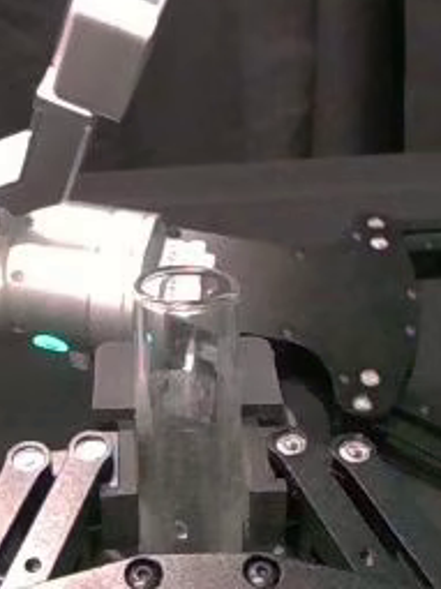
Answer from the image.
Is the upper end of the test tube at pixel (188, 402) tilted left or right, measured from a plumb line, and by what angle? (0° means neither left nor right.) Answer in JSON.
{"direction": "none", "degrees": 0}

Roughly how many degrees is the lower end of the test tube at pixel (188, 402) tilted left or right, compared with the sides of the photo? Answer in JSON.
{"direction": "right", "degrees": 3}

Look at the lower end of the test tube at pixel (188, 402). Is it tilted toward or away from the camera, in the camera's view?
away

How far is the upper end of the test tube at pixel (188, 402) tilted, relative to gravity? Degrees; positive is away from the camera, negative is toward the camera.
28

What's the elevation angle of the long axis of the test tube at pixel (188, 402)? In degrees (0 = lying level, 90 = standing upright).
62 degrees

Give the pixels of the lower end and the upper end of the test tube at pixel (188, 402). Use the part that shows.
(196, 552) and (181, 266)

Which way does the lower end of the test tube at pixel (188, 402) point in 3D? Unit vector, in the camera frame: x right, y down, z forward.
(0.05, 0.99, 0.09)

